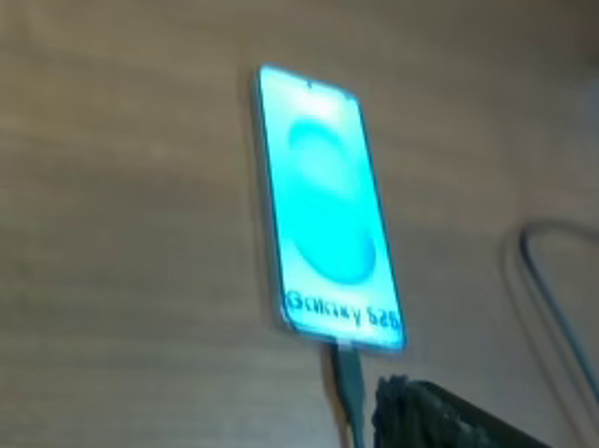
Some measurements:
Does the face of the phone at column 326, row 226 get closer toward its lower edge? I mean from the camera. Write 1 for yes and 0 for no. 1
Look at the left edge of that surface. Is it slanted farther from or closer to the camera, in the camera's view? Closer to the camera
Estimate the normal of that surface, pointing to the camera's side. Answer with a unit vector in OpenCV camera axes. (0.60, -0.41, -0.69)
